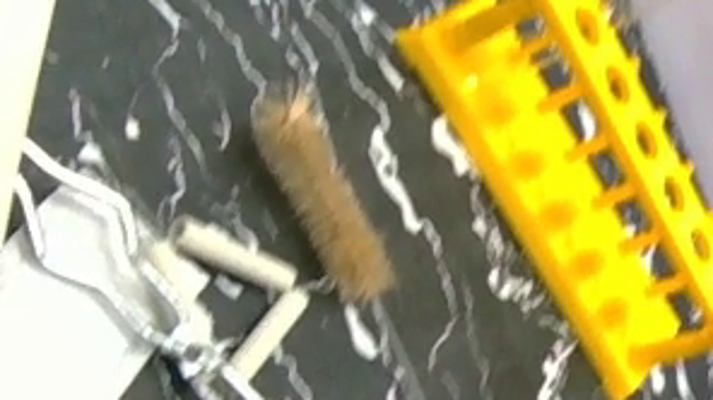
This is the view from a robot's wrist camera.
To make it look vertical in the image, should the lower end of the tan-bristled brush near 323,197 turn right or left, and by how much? Turn it 25 degrees left
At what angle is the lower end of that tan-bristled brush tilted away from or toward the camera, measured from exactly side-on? 4 degrees away
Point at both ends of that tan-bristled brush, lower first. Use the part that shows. 371,300 and 272,90
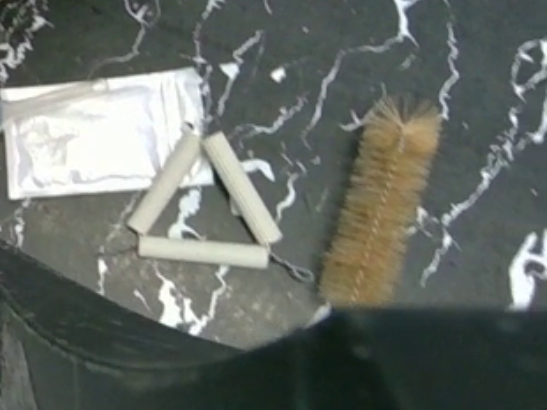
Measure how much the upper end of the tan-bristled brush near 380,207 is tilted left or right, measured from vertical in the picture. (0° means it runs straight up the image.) 15 degrees right
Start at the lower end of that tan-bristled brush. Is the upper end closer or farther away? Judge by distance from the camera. Farther away
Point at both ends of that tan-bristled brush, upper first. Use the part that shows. 408,102 and 352,310
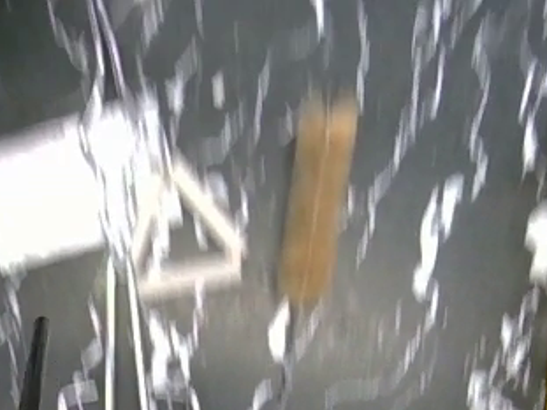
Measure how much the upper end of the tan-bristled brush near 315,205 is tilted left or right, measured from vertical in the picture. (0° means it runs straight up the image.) 6 degrees right
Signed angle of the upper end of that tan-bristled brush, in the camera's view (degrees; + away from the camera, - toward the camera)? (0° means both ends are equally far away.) 8
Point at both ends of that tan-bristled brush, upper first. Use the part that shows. 326,99 and 304,305
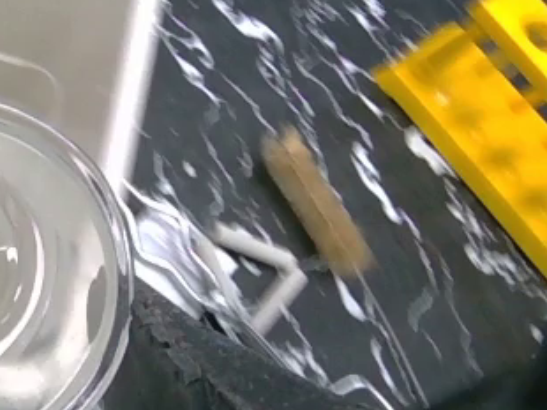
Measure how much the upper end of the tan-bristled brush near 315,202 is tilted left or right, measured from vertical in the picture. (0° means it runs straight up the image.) 32 degrees left
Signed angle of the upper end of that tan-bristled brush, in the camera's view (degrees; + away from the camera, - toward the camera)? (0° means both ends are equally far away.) -3
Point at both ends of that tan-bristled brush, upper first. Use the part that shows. 272,134 and 359,273
